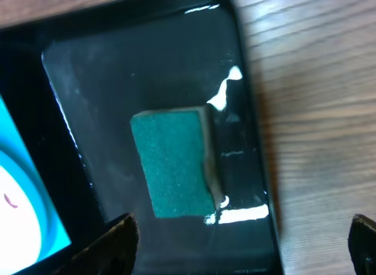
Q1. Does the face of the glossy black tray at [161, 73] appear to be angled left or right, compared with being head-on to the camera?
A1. Left

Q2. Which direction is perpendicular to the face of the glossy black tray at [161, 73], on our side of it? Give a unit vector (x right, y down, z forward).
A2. (-0.29, 0.33, -0.90)

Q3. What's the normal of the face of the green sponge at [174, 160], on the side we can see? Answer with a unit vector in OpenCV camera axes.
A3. (-0.29, 0.31, -0.90)

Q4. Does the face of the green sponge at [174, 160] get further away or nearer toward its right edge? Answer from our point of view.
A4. Nearer

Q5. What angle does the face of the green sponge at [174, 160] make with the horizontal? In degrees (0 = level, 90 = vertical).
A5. 1°

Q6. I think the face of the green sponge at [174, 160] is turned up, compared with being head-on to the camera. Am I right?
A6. No

